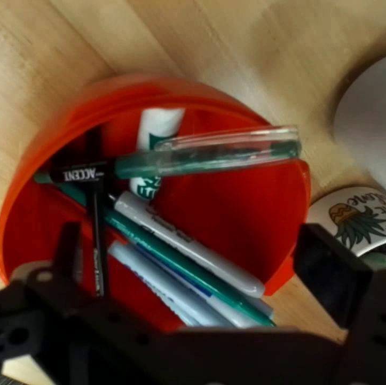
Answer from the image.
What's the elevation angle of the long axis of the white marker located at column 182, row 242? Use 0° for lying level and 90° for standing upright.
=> 36°.
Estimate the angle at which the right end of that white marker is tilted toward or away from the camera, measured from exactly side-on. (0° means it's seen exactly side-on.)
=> 0°.
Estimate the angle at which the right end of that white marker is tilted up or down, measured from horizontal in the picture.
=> 34° down.
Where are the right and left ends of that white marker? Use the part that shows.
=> column 261, row 296 and column 111, row 193
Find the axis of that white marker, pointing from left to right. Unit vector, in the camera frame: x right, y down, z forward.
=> x=0.83, y=0.55, z=-0.05
